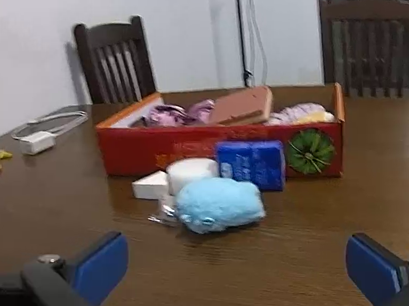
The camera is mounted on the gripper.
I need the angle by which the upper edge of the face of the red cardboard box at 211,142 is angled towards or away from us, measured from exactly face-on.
towards by 23 degrees
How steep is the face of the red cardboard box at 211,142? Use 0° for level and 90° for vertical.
88 degrees
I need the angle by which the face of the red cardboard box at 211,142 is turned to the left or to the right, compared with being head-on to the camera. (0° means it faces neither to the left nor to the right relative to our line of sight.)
left by 18 degrees
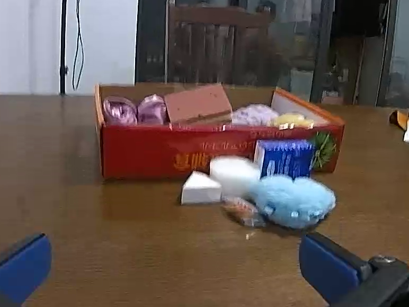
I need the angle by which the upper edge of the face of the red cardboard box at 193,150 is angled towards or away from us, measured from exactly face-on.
towards by 24 degrees
